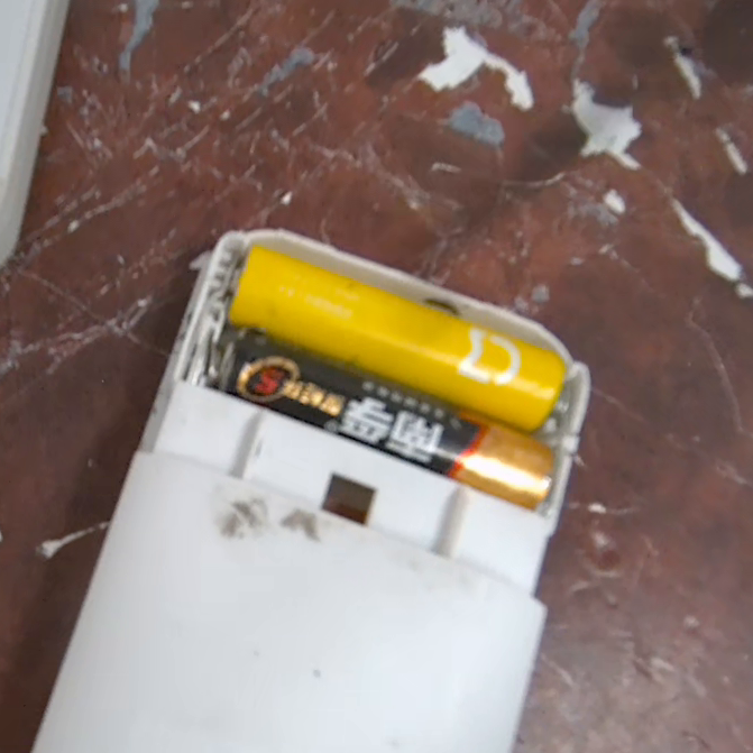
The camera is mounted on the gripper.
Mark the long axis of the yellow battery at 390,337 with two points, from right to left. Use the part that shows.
555,402 and 240,278

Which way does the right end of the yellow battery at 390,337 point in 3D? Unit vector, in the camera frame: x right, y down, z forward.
[0.91, 0.37, 0.19]

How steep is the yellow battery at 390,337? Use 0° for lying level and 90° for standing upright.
0°

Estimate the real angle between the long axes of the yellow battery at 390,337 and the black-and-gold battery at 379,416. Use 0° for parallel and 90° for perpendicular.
1°

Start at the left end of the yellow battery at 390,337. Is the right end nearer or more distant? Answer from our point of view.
more distant

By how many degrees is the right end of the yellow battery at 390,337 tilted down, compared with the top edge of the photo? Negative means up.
21

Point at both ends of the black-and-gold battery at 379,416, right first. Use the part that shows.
553,485 and 224,354

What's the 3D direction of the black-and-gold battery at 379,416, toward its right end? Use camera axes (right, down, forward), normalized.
[0.91, 0.37, 0.17]

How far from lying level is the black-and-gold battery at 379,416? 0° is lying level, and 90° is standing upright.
1°

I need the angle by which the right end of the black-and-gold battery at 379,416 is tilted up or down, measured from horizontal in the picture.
22° down

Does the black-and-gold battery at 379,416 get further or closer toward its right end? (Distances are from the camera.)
further

